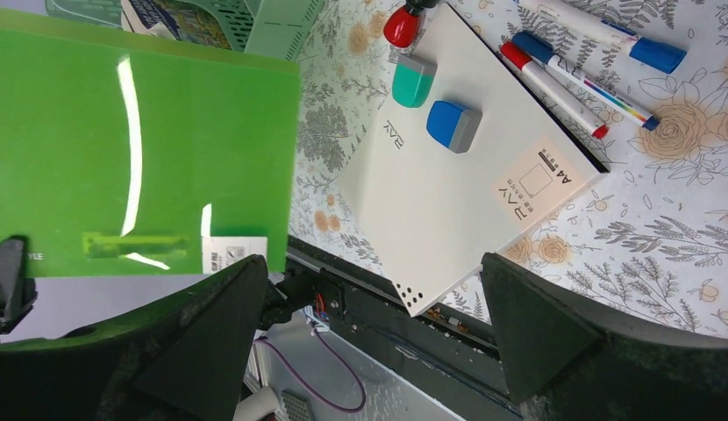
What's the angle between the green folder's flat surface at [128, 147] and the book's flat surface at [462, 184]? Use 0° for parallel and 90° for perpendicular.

66°

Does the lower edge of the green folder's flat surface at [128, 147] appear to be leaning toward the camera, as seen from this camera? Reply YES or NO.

NO

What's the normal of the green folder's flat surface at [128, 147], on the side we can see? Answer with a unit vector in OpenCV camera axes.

[0.24, 0.39, -0.89]

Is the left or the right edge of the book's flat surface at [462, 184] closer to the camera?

Right

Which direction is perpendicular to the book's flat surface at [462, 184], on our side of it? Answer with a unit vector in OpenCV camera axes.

[-0.78, 0.16, -0.60]

